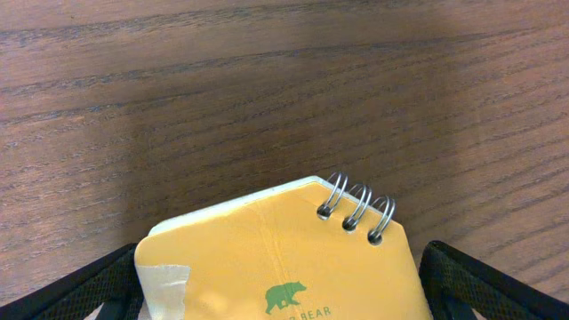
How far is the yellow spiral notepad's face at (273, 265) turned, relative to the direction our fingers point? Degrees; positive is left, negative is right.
-4
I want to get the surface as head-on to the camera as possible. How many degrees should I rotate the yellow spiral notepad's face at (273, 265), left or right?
Turn it 2° left.
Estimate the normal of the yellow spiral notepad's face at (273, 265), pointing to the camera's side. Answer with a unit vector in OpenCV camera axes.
x=0.07, y=-0.10, z=-0.99
